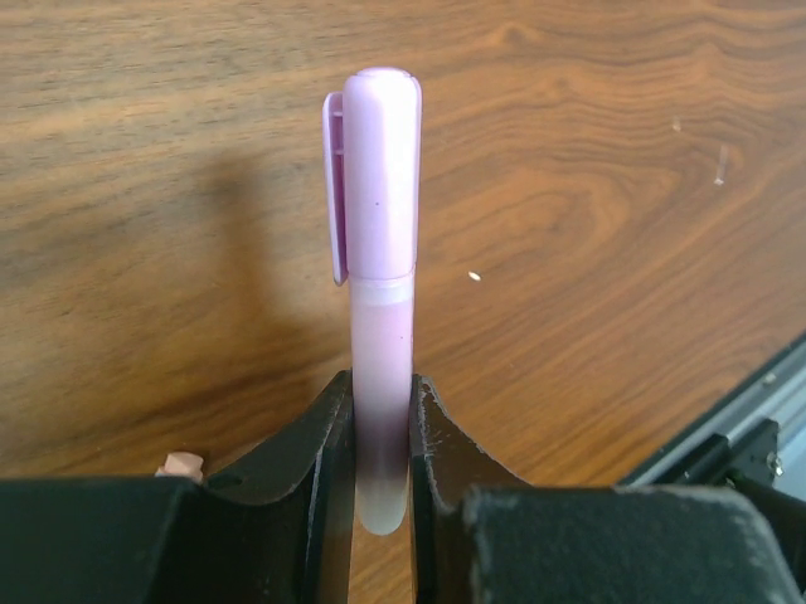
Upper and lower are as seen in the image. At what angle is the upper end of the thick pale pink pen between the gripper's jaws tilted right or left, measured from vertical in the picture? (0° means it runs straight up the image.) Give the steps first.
Ends: upper 366,68; lower 388,534
Result: 3 degrees left
